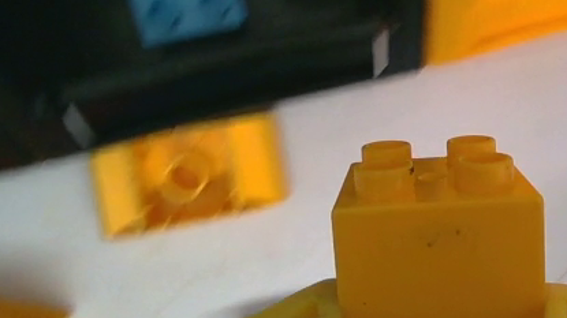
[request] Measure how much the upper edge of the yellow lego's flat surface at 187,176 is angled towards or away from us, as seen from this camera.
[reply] 7° towards us
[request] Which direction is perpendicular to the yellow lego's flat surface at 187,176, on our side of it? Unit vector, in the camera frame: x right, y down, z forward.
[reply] (0.00, 0.09, -1.00)
